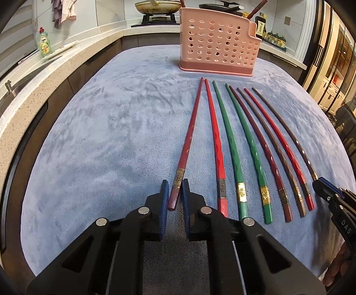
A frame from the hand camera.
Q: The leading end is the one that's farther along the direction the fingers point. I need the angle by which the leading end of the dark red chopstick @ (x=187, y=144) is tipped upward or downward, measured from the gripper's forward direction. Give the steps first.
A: Ends: upper (x=202, y=77); lower (x=170, y=210)
Axis, lower to upper (right, down, forward): [0.23, -0.79, 0.58]
Fingers: [-0.03, -0.27, 0.96]
Result: 39° up.
